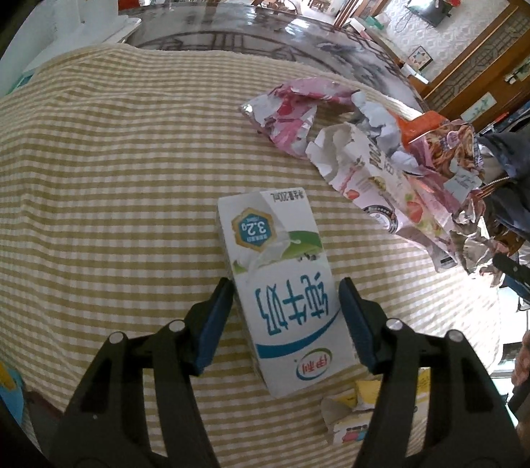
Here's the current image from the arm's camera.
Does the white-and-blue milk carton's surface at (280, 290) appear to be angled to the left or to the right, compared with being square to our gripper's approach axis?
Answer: Right.
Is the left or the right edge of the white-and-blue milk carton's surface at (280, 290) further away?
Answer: Right.
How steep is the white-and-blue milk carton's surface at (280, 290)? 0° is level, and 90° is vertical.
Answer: 3°.
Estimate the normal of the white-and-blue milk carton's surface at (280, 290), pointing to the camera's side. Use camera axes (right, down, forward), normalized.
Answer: [0.20, -0.27, -0.94]
